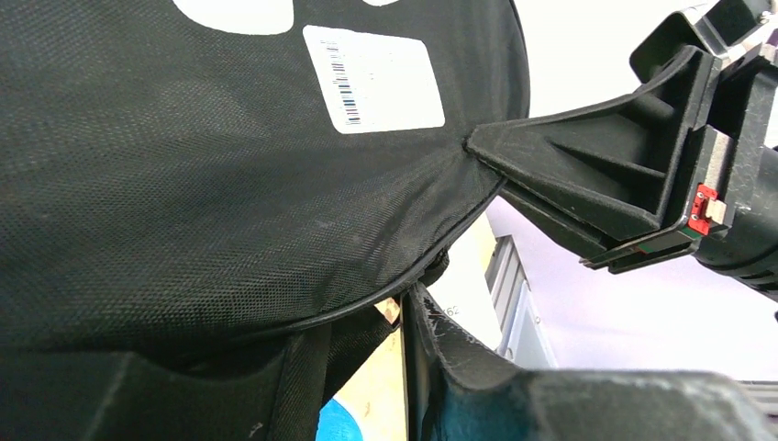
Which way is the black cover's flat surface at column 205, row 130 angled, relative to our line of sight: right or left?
Right.
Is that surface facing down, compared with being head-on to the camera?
No.
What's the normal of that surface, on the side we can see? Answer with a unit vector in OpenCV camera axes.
(0.66, -0.27, -0.70)
